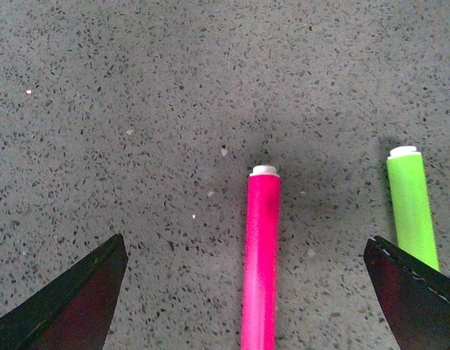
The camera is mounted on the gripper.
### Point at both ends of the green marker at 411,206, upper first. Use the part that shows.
400,146 and 423,270

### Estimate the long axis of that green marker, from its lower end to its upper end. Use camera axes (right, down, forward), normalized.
[-0.08, -0.98, 0.18]

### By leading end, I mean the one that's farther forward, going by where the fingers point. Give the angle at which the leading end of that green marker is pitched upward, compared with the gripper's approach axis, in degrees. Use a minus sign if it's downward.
50

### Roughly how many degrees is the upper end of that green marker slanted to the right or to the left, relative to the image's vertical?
11° left

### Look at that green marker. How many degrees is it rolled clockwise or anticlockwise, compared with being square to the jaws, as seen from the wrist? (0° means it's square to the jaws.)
7° anticlockwise

